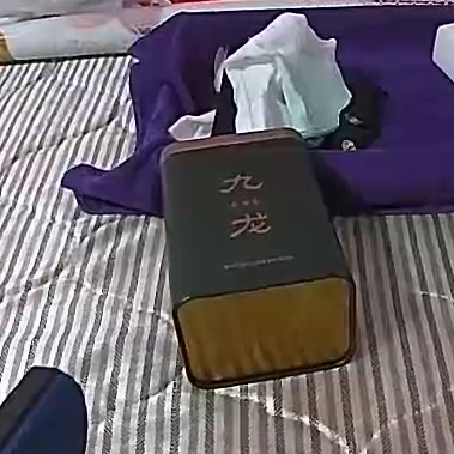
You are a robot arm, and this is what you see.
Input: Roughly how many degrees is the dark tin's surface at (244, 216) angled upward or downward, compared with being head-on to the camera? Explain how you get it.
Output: Normal (right, down, forward): [-0.10, -0.75, -0.65]
Result: Up by 50°
